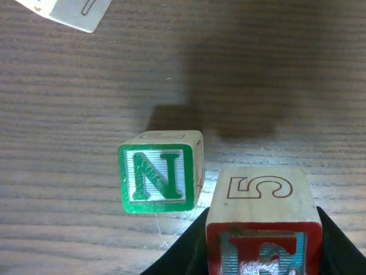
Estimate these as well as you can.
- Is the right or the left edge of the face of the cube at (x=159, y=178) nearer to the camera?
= right
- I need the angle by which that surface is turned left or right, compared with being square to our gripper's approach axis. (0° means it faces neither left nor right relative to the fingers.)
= right by 6 degrees
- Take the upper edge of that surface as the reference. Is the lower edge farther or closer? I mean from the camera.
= farther
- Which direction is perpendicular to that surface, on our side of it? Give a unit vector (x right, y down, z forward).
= [-0.18, 0.17, -0.97]
